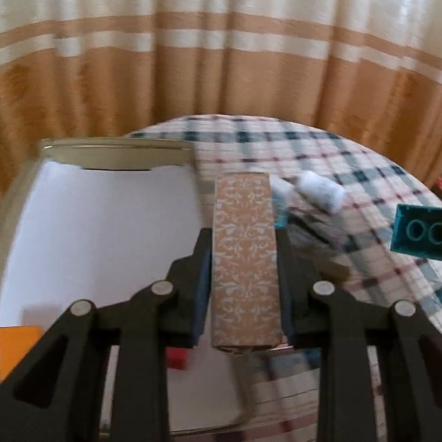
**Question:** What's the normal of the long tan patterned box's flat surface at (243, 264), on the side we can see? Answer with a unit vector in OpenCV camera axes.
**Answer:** x=-0.10, y=-0.48, z=-0.87

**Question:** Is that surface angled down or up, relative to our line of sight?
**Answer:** Up

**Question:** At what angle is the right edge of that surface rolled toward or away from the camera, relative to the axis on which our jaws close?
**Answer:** Toward the camera by 3°

